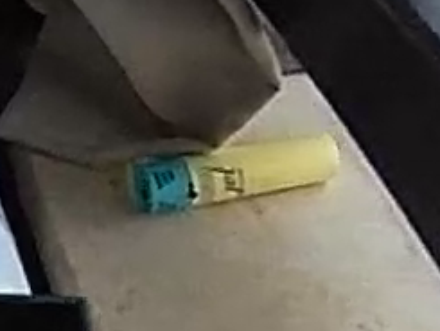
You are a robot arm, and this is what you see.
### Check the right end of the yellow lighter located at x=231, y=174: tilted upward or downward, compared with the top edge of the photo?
up

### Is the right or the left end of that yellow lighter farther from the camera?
right

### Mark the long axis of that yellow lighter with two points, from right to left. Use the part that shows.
x=336, y=156 and x=125, y=194

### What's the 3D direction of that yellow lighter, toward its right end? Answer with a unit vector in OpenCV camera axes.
[0.88, -0.18, 0.45]

